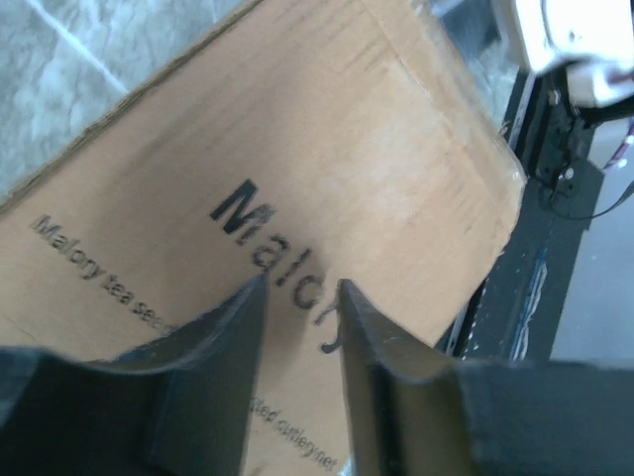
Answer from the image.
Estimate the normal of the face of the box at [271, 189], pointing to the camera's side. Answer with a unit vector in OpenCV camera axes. [0.43, 0.07, -0.90]
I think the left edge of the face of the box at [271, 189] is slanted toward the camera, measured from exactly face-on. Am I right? Yep.
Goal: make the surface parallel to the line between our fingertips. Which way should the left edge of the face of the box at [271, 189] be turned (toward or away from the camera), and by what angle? Turn it away from the camera by 25 deg.
